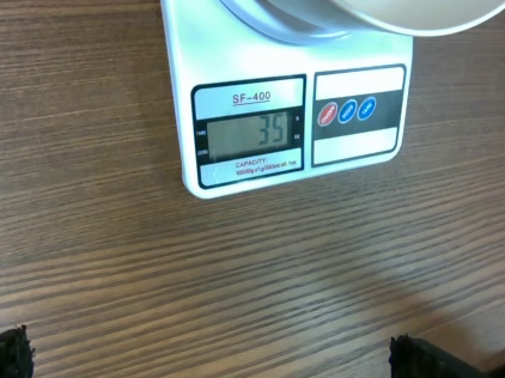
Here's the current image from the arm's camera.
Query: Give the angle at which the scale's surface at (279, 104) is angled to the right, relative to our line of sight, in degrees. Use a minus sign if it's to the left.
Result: 30
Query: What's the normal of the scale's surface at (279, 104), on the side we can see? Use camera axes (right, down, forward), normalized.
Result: [0.44, 0.29, -0.85]
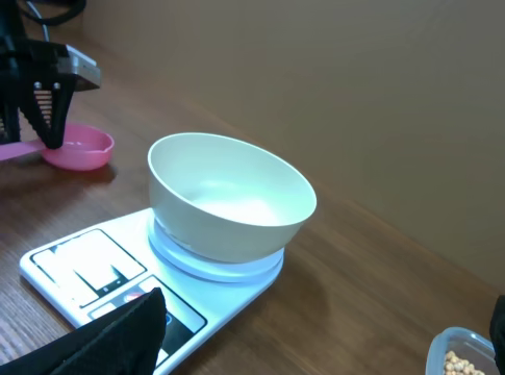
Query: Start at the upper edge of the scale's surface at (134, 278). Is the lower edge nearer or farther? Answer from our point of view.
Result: nearer
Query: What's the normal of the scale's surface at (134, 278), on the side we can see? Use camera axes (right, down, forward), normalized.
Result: [0.25, -0.80, -0.55]
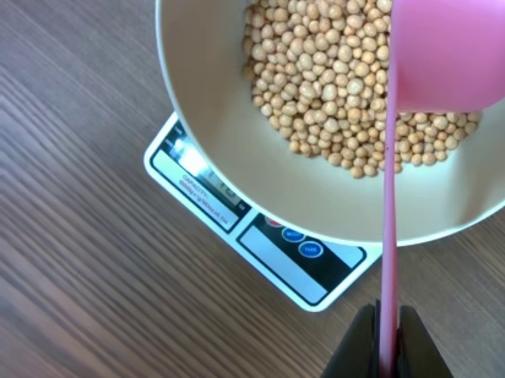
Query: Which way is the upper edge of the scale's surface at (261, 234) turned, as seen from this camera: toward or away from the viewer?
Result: toward
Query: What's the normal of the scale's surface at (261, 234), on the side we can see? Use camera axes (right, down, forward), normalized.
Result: [-0.41, 0.27, -0.87]
